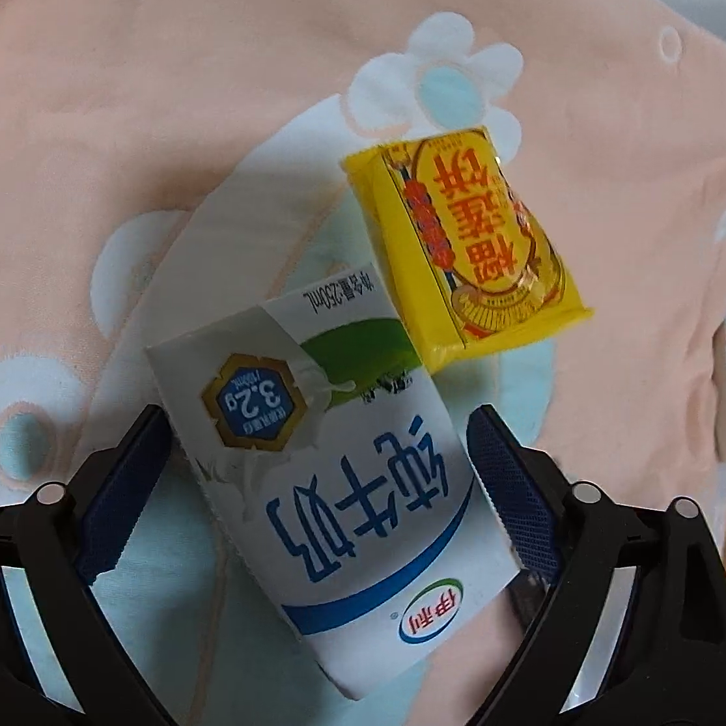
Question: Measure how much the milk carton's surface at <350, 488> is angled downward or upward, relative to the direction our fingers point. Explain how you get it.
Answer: Normal (right, down, forward): [0.40, -0.17, -0.90]
Fingers: [-0.11, -0.41, 0.91]
Result: Up by 34°

